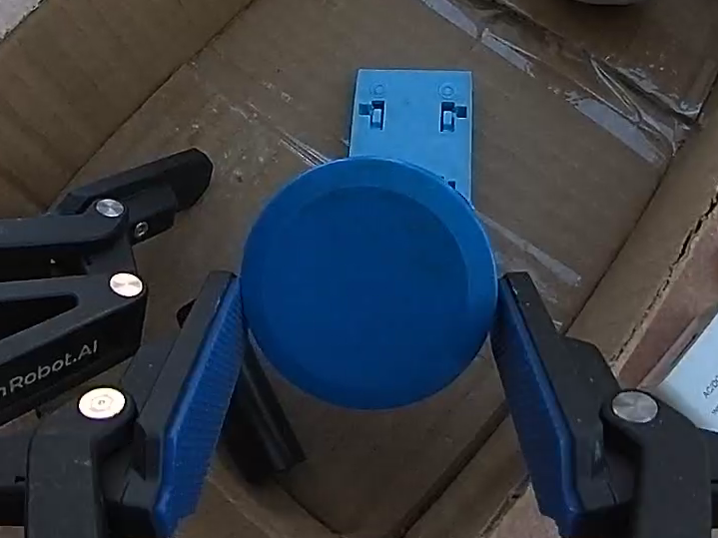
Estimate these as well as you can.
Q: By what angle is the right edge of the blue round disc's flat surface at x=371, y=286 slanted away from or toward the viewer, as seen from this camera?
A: 4° toward
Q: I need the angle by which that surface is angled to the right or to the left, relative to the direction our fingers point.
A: 5° left
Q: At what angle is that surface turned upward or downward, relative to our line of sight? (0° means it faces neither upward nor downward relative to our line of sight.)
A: 10° down
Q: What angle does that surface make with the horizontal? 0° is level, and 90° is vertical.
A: 22°
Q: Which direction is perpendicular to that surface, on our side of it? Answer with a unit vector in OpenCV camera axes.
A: [-0.09, 0.15, -0.98]
